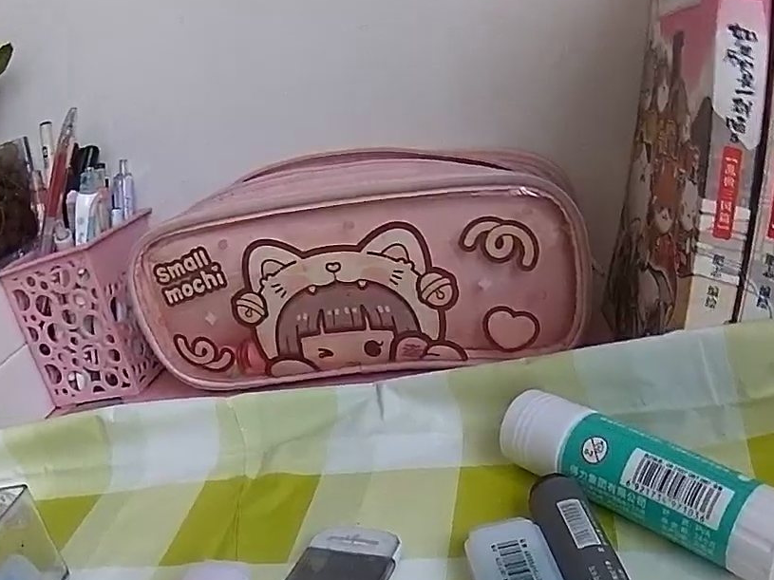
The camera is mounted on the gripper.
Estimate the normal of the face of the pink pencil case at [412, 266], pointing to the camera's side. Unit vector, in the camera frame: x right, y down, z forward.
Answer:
[-0.10, 0.27, -0.96]
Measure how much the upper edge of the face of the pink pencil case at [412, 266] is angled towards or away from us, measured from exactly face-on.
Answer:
towards us by 14 degrees
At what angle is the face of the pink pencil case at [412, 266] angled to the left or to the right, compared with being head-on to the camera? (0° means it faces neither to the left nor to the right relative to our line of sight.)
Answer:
to the left by 4 degrees
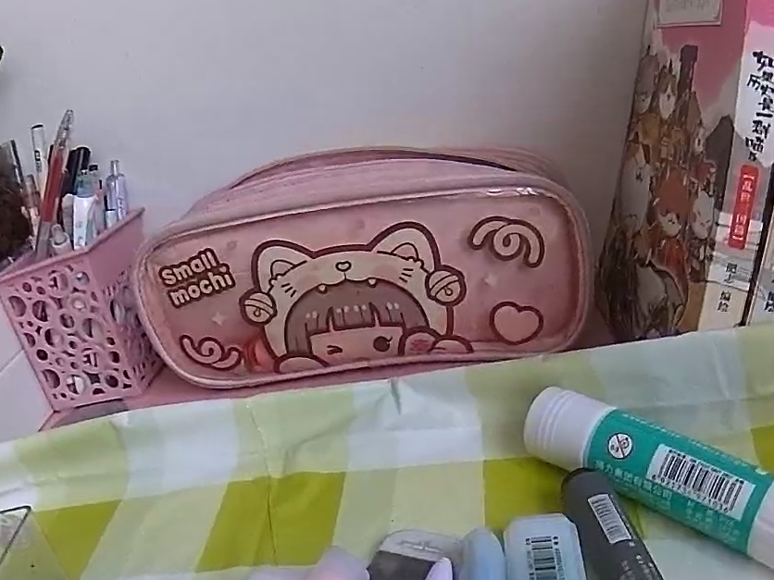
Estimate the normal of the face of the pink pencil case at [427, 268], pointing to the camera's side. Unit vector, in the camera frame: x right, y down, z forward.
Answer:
[-0.02, 0.30, -0.95]
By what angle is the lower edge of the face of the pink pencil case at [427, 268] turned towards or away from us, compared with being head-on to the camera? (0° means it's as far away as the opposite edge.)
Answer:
away from us by 16 degrees
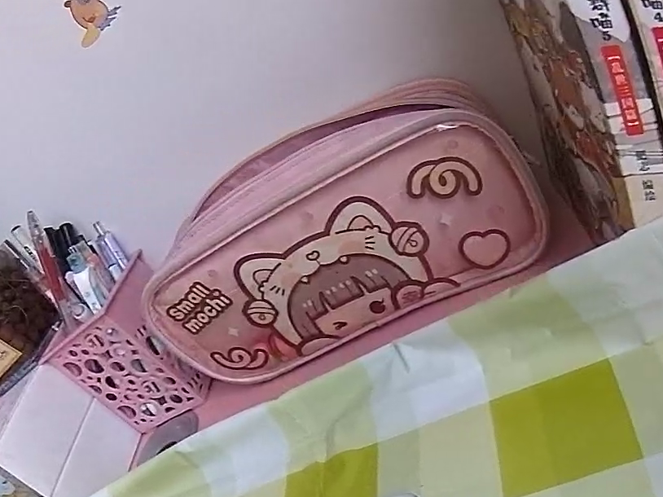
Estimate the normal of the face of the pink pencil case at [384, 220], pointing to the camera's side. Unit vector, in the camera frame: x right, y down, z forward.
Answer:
[-0.03, 0.40, -0.92]
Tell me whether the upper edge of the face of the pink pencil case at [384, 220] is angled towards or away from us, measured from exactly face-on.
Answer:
towards us
